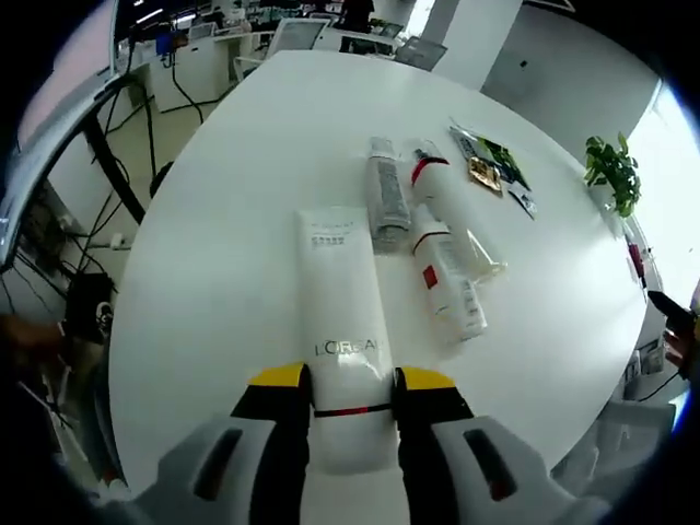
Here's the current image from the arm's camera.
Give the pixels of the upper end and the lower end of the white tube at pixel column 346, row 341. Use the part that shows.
column 333, row 207 and column 363, row 471
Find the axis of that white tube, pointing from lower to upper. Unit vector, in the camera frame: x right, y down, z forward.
(-0.11, -0.83, 0.55)
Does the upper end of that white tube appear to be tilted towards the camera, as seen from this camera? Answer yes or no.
no
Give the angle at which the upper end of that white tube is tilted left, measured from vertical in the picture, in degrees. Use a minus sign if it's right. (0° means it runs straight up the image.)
7
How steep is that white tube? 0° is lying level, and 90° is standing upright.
6 deg
